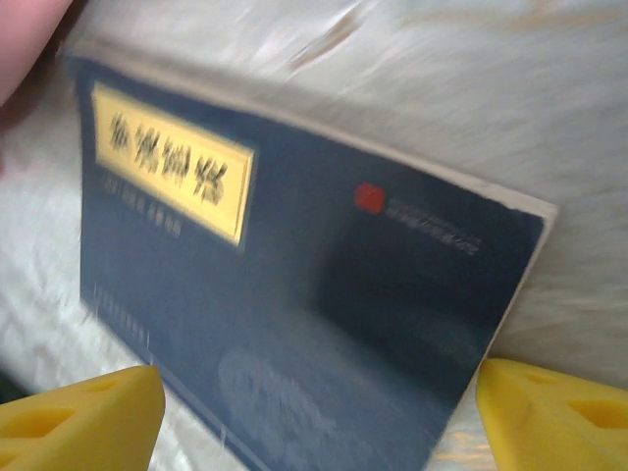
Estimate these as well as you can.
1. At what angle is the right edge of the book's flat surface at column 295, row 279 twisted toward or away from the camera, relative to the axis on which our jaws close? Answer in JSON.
{"direction": "toward", "degrees": 34}
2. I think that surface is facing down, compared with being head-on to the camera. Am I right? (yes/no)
yes
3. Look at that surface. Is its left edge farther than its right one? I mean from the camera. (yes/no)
yes
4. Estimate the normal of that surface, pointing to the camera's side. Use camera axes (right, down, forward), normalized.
(-0.56, 0.15, -0.81)
